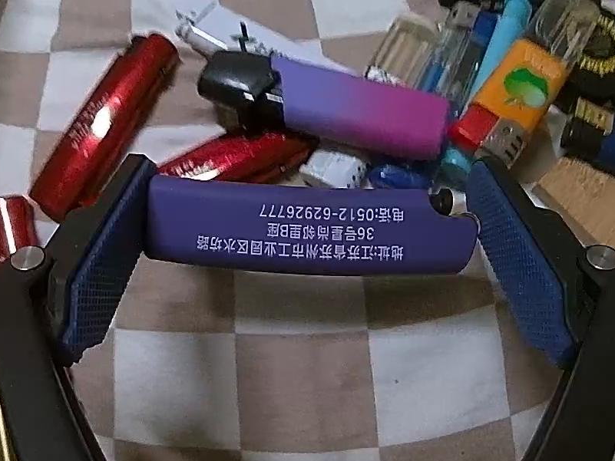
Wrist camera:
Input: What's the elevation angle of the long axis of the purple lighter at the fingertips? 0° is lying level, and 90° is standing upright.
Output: 2°
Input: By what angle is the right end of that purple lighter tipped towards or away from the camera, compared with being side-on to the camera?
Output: Towards the camera by 1°
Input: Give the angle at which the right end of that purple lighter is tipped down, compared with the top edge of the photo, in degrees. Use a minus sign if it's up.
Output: 3
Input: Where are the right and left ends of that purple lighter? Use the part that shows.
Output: (478, 233) and (144, 216)
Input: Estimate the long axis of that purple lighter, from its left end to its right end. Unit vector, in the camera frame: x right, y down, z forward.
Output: x=1.00, y=0.05, z=-0.02
